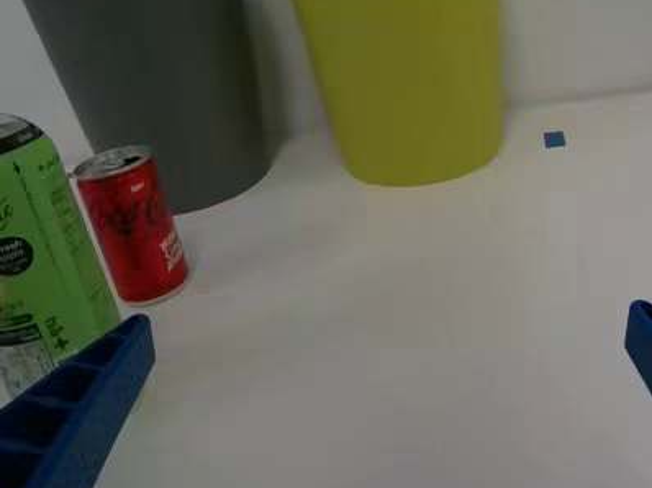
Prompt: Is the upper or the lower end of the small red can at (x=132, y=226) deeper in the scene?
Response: lower

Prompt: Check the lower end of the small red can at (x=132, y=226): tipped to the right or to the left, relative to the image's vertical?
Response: right

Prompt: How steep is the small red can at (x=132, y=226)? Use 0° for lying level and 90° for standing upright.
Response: 88°

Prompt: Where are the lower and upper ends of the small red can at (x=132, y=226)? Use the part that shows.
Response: (x=156, y=301) and (x=109, y=151)

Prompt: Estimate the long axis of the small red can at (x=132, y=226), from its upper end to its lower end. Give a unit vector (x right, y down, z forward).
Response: [0.18, 0.86, 0.48]

